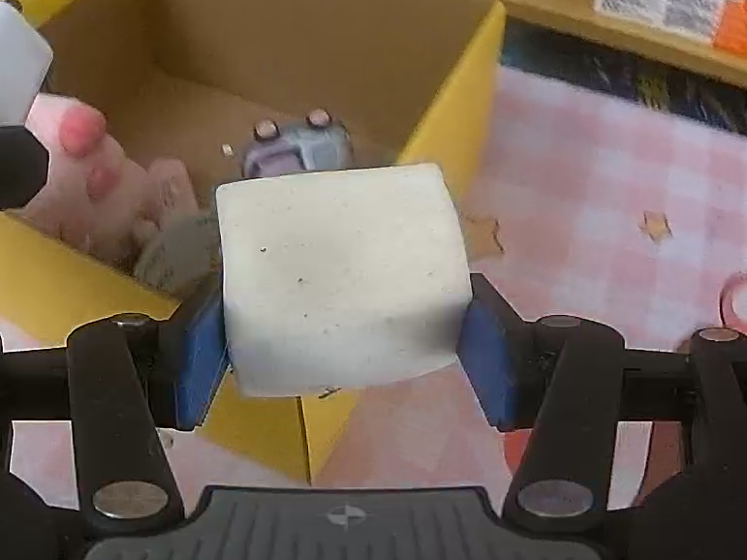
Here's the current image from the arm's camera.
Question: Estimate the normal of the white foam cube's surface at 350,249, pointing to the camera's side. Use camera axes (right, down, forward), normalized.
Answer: [0.04, -0.49, -0.87]

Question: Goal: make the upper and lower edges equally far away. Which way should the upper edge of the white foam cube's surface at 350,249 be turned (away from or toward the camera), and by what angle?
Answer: Turn it toward the camera by 32 deg

